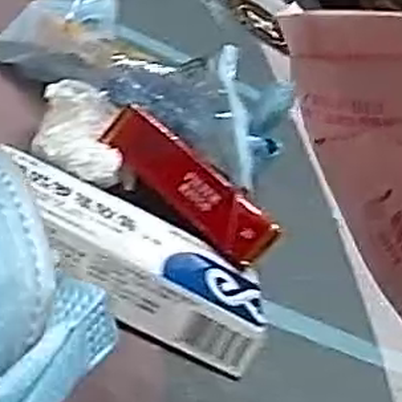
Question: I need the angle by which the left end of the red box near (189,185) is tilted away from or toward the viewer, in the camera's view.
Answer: 0 degrees.

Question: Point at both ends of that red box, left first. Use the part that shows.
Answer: (110,117) and (266,254)

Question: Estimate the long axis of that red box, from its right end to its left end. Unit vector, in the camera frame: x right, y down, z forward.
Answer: [-0.76, -0.65, -0.03]

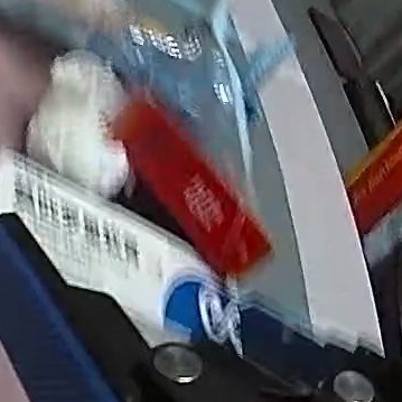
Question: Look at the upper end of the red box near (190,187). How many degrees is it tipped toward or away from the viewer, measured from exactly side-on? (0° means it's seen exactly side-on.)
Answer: 21 degrees toward.

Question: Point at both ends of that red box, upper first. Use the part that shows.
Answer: (123,105) and (252,270)

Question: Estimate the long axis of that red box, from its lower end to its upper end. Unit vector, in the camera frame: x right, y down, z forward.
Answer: [-0.60, -0.71, -0.37]

